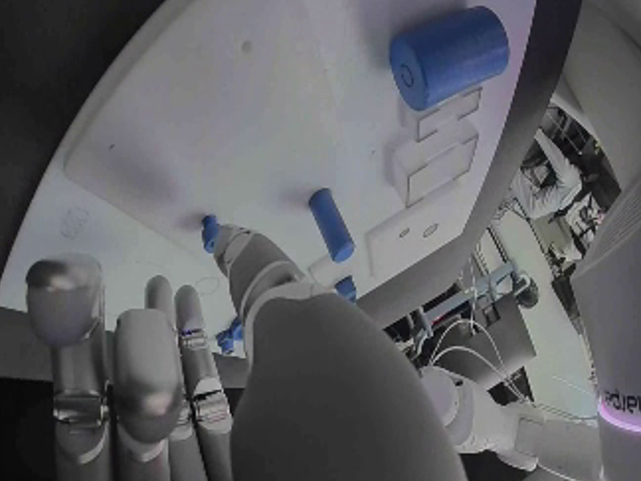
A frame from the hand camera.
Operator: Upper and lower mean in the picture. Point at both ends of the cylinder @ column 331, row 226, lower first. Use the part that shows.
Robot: column 346, row 259 and column 316, row 193
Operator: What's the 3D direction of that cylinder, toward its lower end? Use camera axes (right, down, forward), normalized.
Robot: (0.40, 0.79, -0.47)
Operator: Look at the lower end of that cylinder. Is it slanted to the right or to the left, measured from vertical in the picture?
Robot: Right.
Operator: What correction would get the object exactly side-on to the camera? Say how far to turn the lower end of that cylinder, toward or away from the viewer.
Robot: Turn it away from the viewer by 29 degrees.
